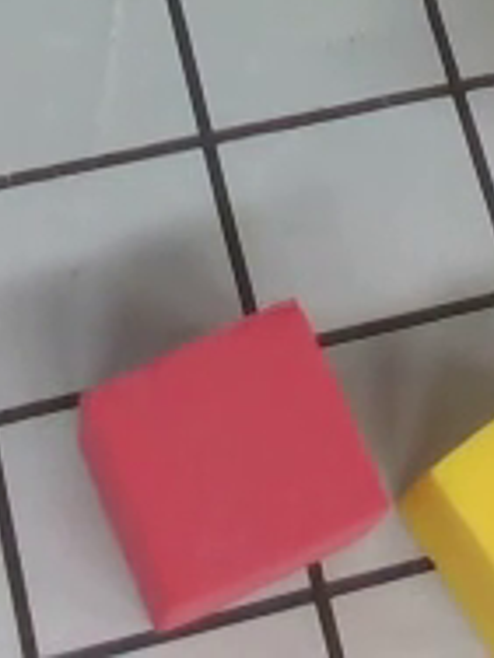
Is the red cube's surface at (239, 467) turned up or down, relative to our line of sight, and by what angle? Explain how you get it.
Normal (right, down, forward): [0.13, -0.18, -0.98]
Result: 7° up
